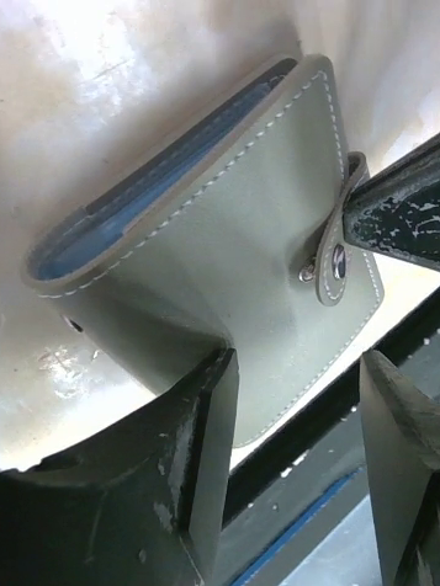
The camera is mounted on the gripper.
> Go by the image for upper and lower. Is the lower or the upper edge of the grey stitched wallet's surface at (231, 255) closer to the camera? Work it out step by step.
Normal (right, down, forward): [0.59, 0.49, -0.64]
Result: Upper
